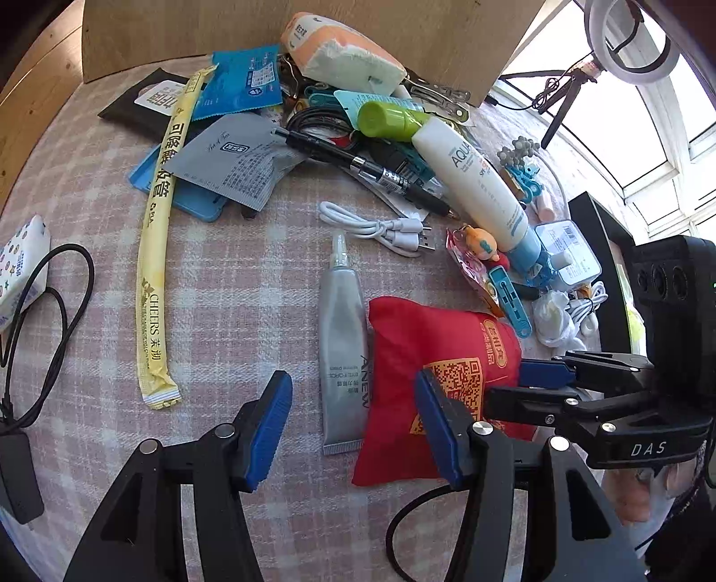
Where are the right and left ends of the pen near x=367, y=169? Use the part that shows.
x=457, y=218 and x=272, y=132
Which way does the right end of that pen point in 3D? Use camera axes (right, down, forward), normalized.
(0.88, 0.28, 0.39)
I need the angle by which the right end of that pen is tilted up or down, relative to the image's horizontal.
25 degrees down
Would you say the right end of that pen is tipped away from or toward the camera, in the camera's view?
away
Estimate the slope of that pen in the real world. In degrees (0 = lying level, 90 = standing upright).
9 degrees
